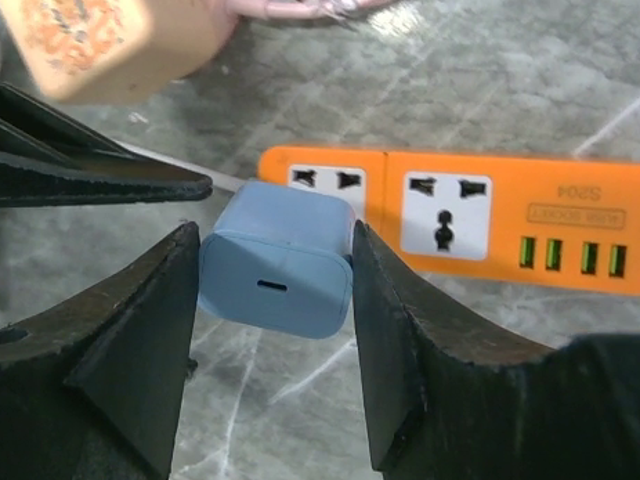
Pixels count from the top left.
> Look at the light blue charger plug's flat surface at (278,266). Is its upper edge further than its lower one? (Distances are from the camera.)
no
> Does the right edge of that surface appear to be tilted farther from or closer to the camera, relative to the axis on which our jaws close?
closer to the camera
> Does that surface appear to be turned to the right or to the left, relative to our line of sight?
to the left
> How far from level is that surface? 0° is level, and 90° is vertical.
13 degrees
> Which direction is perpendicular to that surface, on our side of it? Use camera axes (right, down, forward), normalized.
x=-0.11, y=0.40, z=-0.91
